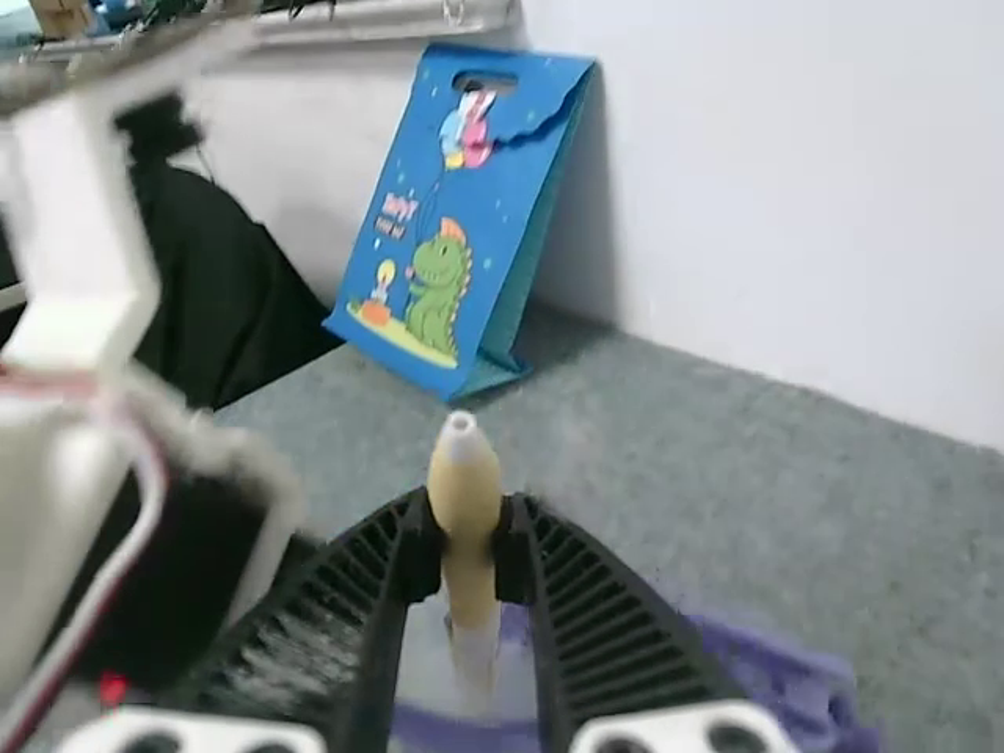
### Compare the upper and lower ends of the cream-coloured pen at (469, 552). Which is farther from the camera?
Lower

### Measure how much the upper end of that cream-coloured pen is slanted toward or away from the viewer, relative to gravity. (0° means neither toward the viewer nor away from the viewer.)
Toward by 4°

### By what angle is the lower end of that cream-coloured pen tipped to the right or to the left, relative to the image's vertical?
Right by 4°

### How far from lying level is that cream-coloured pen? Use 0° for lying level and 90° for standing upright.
81°

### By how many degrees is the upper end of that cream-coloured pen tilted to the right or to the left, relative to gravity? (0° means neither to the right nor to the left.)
Right by 9°

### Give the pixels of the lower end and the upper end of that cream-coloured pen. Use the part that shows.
(480, 708) and (460, 411)

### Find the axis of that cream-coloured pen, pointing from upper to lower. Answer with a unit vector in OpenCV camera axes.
(0.02, 0.84, 0.55)

